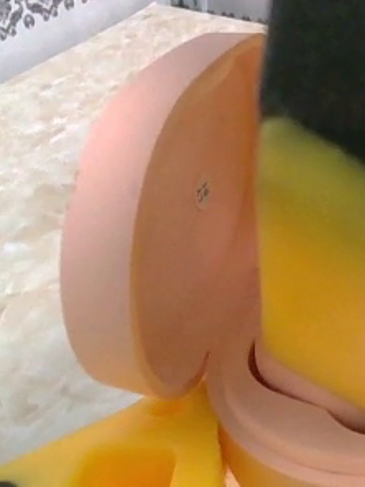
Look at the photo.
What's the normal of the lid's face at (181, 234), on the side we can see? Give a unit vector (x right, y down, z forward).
x=0.93, y=0.10, z=-0.36

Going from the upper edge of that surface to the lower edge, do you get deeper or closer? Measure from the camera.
Deeper.

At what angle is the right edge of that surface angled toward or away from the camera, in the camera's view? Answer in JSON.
{"direction": "away", "degrees": 69}

